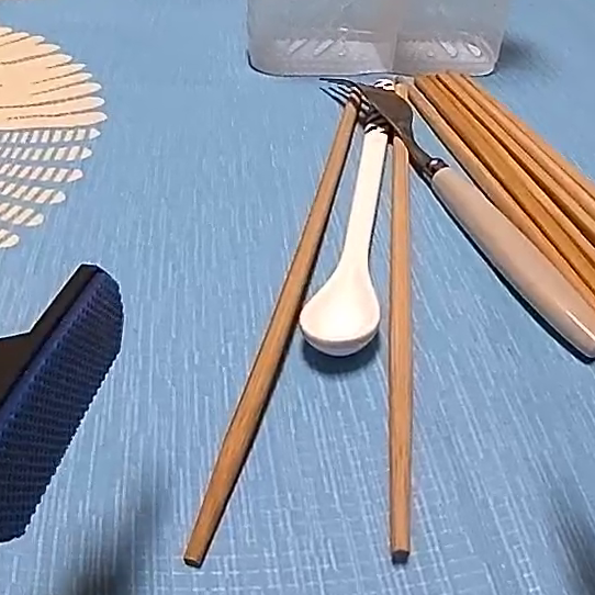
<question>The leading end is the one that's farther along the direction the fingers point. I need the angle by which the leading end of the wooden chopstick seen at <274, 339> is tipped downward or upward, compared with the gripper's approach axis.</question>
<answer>up by 9 deg</answer>
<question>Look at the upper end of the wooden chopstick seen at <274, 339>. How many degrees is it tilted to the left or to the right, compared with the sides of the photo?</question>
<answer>right by 19 deg</answer>
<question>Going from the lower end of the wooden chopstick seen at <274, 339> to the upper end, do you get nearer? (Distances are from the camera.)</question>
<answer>no</answer>
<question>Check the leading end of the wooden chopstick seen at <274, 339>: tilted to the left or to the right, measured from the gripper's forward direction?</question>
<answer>right</answer>
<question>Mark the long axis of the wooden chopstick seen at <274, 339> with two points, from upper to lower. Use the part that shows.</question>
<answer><356, 107> and <194, 567></answer>
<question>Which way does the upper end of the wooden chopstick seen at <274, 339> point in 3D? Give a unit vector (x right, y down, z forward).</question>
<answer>x=0.23, y=-0.67, z=0.71</answer>
